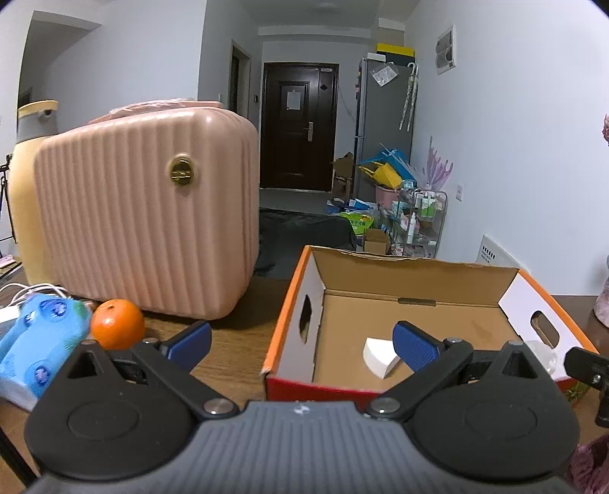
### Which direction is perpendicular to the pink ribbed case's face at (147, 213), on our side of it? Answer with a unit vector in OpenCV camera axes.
(-0.04, 0.38, -0.92)

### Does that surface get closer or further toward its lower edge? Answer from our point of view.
Further.

